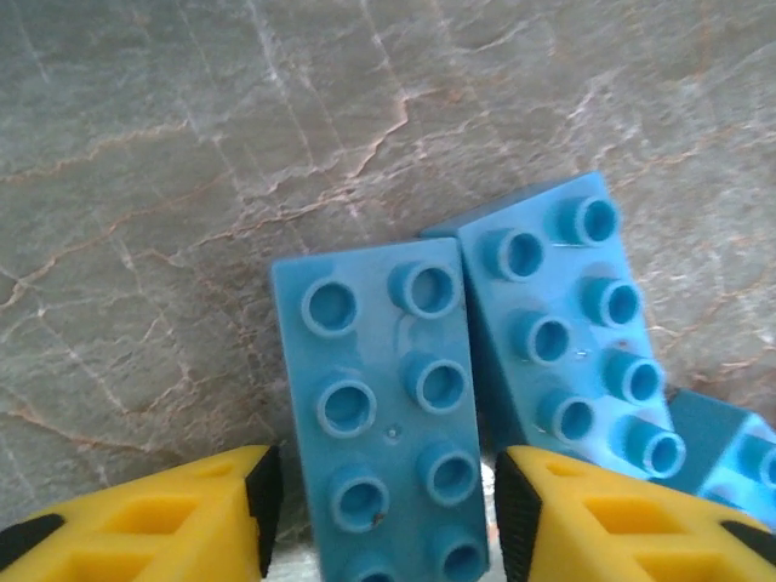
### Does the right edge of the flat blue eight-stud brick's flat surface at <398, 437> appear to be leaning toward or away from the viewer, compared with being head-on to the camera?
away

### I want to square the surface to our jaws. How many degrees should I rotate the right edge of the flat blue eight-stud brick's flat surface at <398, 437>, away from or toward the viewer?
turn it 18° toward the viewer

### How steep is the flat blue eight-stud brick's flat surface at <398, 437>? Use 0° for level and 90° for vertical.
1°

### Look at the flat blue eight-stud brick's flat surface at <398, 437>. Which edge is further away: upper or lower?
lower

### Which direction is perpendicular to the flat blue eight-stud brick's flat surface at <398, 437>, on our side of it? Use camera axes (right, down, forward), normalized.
x=0.30, y=0.08, z=-0.95

